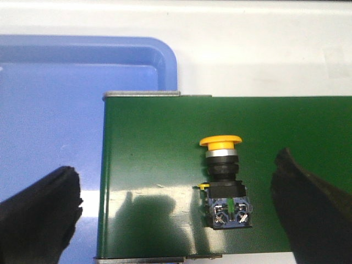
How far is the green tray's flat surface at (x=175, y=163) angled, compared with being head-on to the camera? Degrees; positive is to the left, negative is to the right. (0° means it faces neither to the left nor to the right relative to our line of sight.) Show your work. Normal (right, down, forward): (0.05, -0.24, -0.97)
Result: -3
